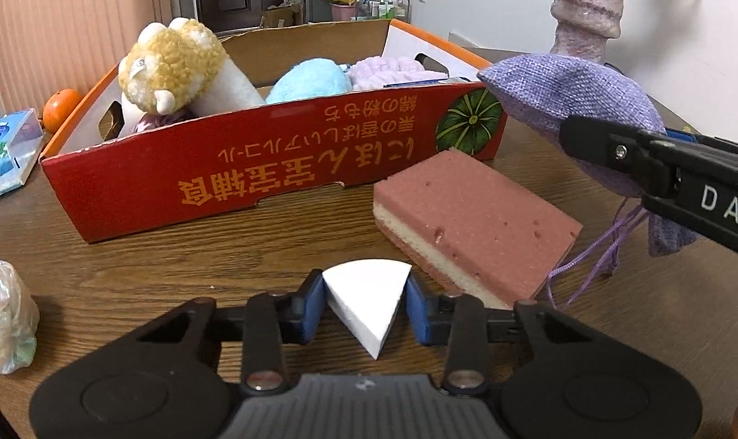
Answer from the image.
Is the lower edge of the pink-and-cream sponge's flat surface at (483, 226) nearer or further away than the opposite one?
Nearer.
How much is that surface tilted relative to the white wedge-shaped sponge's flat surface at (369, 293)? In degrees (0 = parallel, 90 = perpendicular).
3°.
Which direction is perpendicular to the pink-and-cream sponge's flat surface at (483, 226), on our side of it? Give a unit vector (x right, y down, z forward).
(0.02, -0.72, -0.69)
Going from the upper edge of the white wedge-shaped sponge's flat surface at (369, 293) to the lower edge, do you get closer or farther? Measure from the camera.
Closer.
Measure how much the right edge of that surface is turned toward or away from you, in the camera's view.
0°.
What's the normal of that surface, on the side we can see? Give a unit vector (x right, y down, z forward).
(0.00, -0.69, -0.73)
